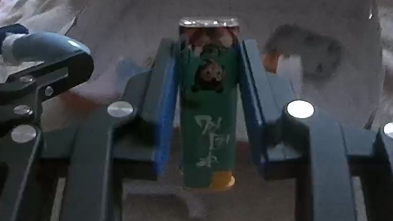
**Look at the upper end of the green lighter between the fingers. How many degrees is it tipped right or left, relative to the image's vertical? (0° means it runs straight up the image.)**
1 deg right

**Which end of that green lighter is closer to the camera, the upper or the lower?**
the upper end

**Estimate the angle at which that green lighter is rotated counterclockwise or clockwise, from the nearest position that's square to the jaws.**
0 deg

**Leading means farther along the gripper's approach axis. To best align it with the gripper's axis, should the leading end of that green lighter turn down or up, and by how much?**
turn it 69 deg down

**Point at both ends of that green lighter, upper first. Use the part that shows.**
(208, 17) and (206, 190)

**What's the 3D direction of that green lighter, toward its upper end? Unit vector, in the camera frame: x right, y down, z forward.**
[0.01, -0.94, -0.34]

